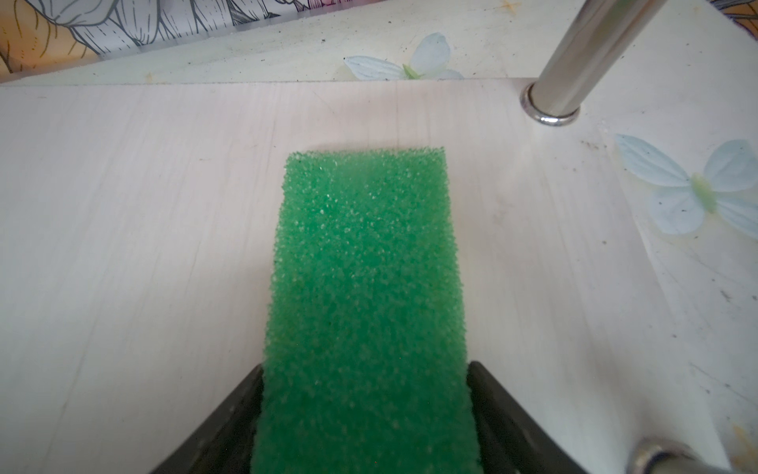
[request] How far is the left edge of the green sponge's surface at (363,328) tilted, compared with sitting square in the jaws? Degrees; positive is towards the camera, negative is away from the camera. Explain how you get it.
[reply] Normal (right, down, forward): x=0.00, y=-0.35, z=-0.93
Line between the fingertips: x=1.00, y=0.00, z=0.05
Result: -2
